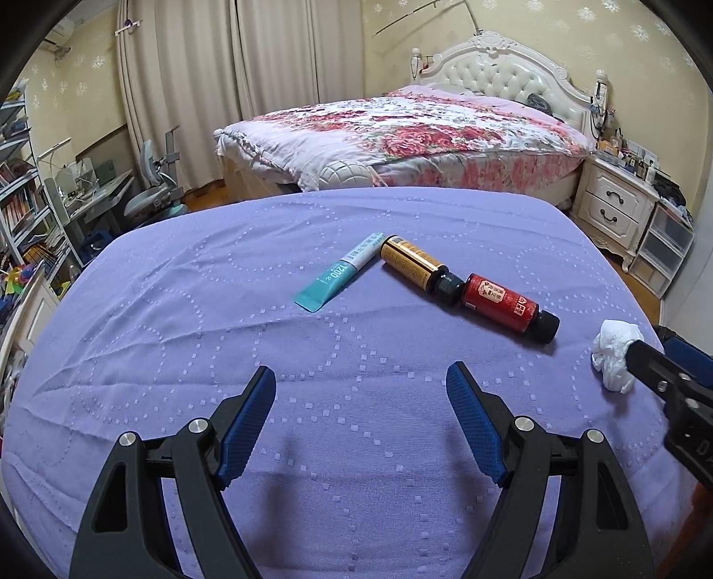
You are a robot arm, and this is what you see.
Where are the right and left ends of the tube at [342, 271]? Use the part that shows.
[384, 234] and [301, 309]
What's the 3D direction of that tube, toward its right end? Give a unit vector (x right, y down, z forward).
(0.65, -0.64, 0.41)
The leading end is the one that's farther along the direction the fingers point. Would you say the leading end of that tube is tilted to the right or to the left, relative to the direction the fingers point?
right
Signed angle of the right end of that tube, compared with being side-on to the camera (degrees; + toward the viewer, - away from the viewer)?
-26
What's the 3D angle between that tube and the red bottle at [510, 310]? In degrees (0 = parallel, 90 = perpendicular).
88°
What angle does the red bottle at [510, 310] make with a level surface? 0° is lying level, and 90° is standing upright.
2°
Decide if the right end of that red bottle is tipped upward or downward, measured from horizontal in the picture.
down
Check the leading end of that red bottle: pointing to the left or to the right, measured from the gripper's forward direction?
left
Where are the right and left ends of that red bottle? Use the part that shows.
[555, 334] and [464, 286]
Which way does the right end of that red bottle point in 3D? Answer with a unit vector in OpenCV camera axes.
(0.77, 0.42, -0.48)
